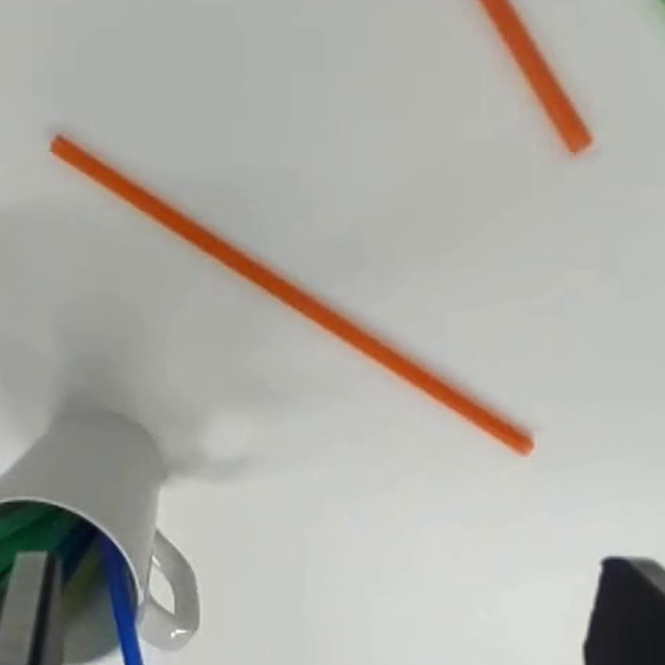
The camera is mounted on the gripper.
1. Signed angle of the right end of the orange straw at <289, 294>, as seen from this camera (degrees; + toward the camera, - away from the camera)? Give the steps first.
Ends: right <532, 449>; left <51, 142>
Axis, left to right (right, down, forward): [0.82, 0.54, 0.17]
Result: -7
